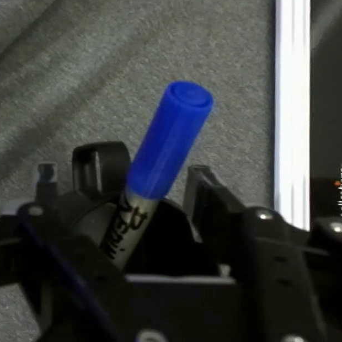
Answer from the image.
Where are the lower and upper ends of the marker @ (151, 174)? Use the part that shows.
(110, 263) and (193, 83)
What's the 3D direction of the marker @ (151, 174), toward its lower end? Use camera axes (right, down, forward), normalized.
x=-0.33, y=0.67, z=0.67
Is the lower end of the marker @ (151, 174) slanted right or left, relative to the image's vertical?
Left.
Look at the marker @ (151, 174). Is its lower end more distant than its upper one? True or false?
True.
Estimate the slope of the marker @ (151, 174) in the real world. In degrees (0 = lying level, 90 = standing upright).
49°.
